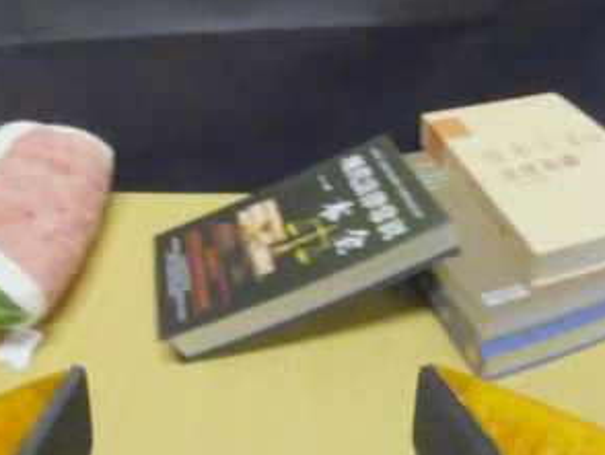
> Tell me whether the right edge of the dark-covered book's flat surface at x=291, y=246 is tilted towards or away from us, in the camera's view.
towards us
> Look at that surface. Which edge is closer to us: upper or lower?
the lower edge
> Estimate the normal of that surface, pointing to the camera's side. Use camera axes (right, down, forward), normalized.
[-0.38, -0.66, -0.64]
